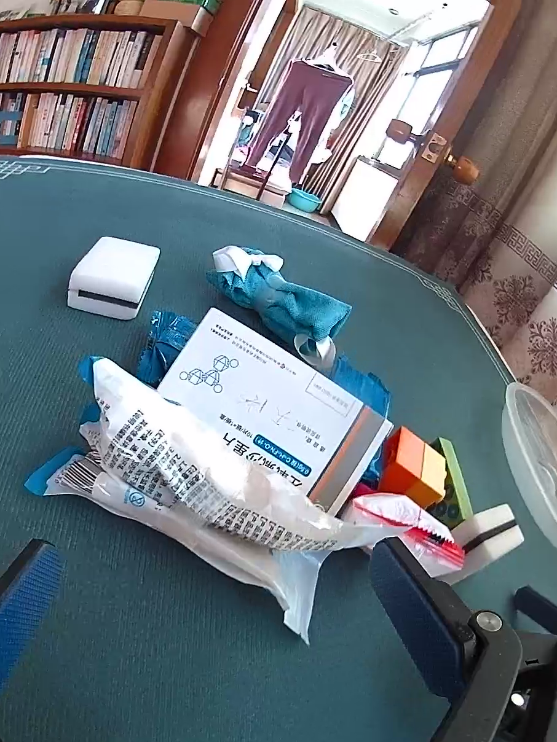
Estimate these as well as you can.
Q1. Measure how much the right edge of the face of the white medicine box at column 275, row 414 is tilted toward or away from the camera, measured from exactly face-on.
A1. Away by 5 degrees.

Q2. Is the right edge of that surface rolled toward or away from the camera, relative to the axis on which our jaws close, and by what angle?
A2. Toward by 4 degrees.

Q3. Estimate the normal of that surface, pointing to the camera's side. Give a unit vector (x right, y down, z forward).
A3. (0.10, -0.17, -0.98)

